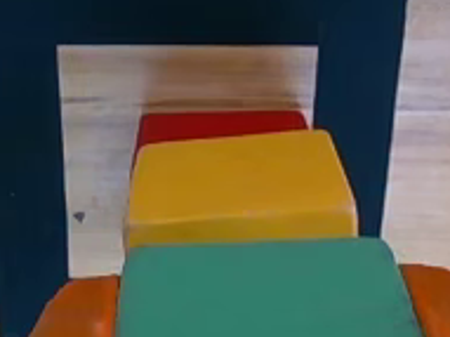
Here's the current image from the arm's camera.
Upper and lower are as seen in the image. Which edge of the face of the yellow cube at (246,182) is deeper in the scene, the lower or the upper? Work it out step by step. Normal (right, down, forward): x=-0.05, y=-0.90, z=-0.44
Result: upper
